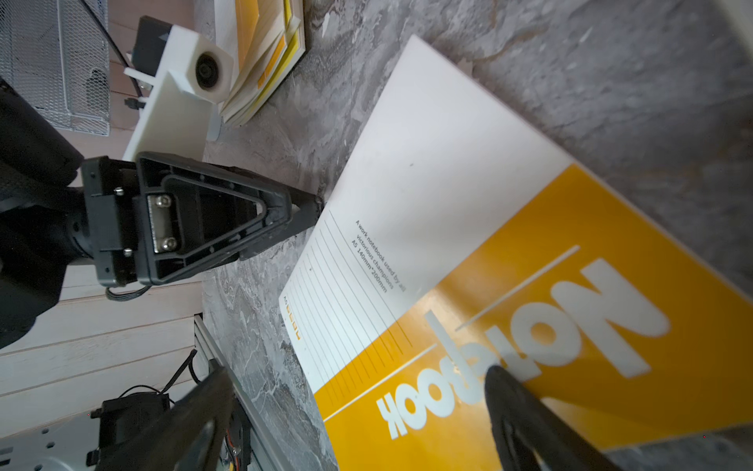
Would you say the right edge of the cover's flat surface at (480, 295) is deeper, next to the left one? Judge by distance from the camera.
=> No.
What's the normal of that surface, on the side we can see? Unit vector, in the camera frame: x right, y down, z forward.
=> (-0.72, 0.04, -0.69)
